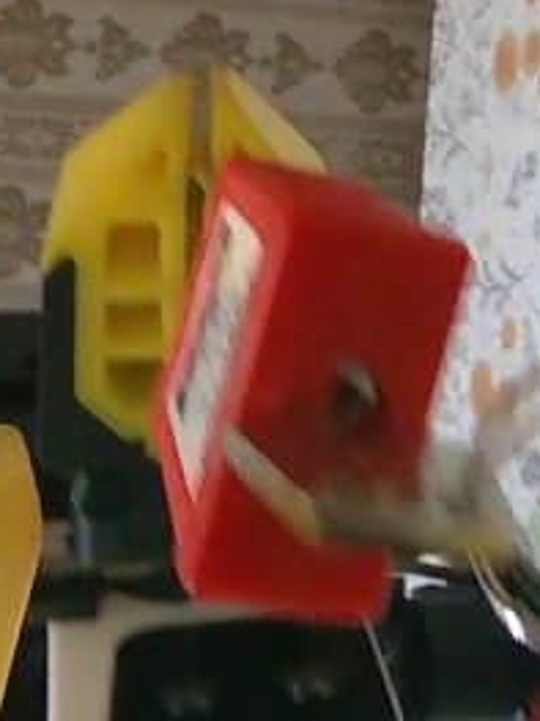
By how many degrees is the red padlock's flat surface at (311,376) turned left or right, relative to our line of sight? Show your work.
Normal (right, down, forward): (-0.01, 0.33, -0.94)
Result: Right by 2°
